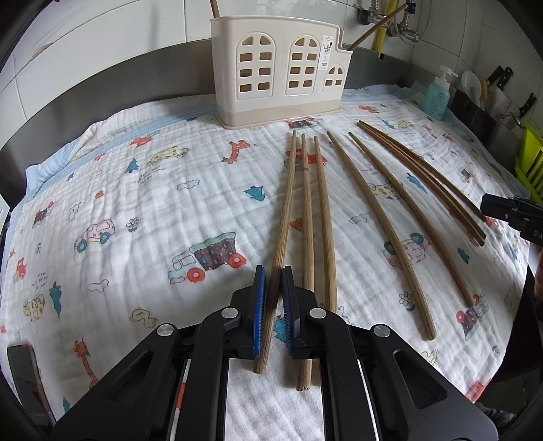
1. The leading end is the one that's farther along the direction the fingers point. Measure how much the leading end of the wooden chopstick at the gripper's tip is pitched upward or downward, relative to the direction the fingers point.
Up by 38 degrees.
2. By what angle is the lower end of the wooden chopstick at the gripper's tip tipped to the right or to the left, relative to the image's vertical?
Left by 9 degrees.
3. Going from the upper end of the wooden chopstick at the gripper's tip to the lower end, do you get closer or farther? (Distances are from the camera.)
Closer.
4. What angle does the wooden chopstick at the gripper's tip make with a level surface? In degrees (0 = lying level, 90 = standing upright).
0 degrees.
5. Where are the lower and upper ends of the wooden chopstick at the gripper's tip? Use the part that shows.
(260,373) and (296,131)
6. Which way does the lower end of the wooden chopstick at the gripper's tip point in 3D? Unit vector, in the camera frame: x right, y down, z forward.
x=-0.15, y=0.79, z=-0.59
